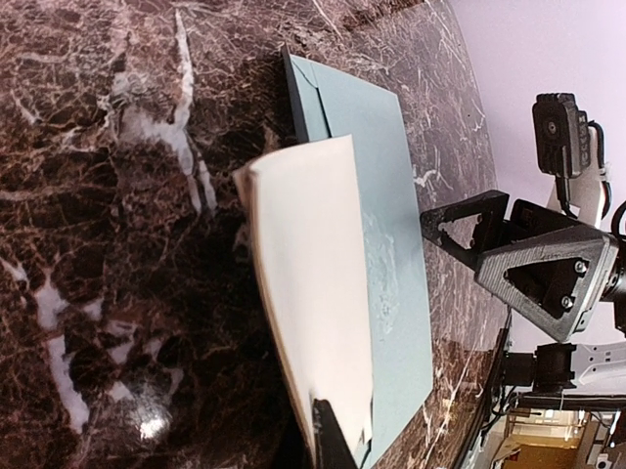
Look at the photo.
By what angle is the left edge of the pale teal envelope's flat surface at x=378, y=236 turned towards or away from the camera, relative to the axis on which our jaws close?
51 deg towards.
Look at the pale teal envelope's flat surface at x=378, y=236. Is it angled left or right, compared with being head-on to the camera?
Right.
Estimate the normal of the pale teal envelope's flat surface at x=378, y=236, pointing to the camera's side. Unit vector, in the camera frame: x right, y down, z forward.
(0.78, -0.07, -0.62)
